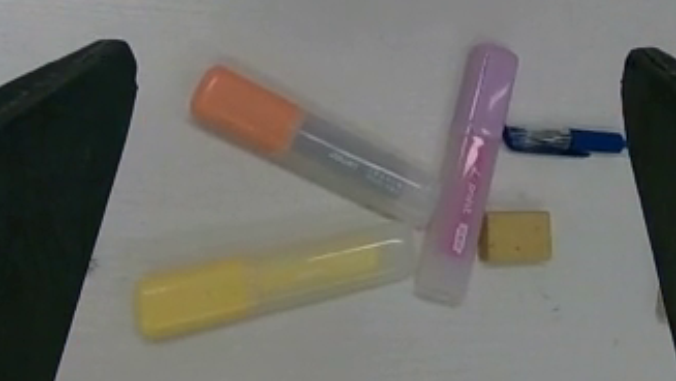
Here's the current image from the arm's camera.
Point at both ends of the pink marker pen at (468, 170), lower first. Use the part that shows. (438, 302) and (497, 45)
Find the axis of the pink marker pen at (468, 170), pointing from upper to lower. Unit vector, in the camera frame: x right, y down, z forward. [-0.27, 0.96, -0.05]
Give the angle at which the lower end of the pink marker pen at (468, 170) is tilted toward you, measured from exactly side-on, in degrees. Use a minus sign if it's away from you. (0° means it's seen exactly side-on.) 7
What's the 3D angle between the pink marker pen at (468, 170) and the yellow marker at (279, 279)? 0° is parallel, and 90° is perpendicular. 65 degrees
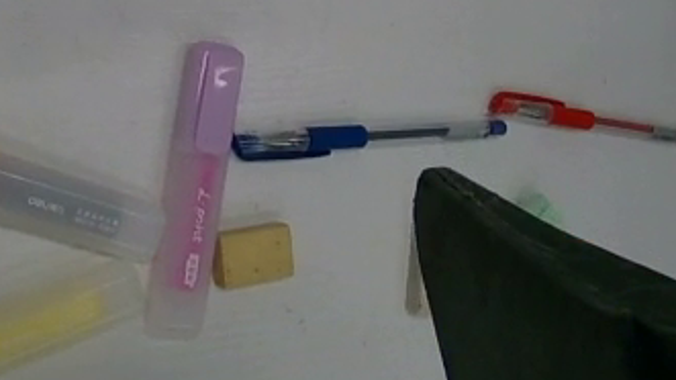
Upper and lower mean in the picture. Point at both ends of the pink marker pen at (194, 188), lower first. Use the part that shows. (173, 339) and (214, 42)
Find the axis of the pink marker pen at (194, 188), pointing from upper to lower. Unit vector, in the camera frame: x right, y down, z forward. [-0.13, 0.99, 0.00]
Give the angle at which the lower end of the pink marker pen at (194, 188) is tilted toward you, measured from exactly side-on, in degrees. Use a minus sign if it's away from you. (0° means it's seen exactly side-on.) -1
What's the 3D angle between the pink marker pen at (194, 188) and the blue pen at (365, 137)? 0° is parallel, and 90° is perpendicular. 78 degrees
